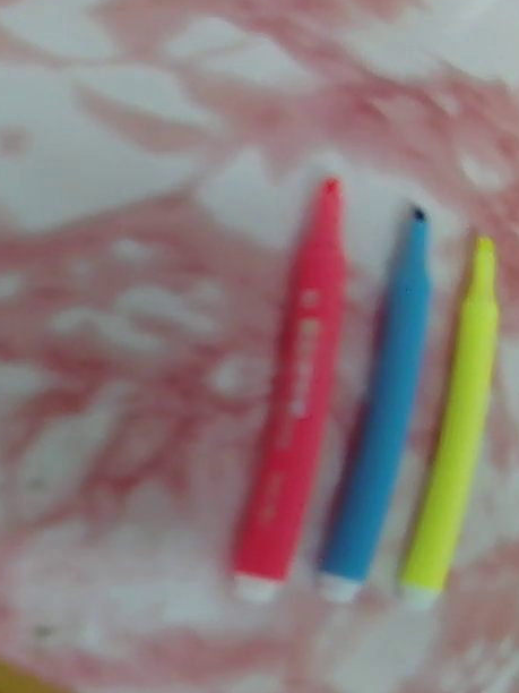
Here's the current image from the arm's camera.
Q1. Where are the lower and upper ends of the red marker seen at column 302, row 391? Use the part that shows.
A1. column 249, row 599 and column 326, row 178

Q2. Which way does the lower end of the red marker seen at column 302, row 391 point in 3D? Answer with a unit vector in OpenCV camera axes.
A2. [-0.17, 0.95, -0.27]

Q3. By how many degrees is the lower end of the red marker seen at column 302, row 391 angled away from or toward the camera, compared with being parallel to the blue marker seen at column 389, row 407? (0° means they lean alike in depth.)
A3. away from the camera by 3 deg

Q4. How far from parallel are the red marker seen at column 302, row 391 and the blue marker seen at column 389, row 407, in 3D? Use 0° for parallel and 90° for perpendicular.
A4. 6 deg

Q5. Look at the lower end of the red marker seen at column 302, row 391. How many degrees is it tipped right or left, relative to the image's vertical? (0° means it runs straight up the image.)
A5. left by 10 deg

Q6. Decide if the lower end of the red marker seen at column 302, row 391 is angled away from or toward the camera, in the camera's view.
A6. toward the camera

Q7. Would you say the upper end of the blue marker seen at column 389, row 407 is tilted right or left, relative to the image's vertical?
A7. right

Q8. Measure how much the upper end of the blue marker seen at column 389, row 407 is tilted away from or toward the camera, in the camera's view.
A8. away from the camera by 18 deg

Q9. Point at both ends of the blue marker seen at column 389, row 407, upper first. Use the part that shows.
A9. column 417, row 208 and column 332, row 600

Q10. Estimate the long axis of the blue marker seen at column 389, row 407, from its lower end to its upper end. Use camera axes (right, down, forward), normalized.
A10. [0.25, -0.91, 0.32]

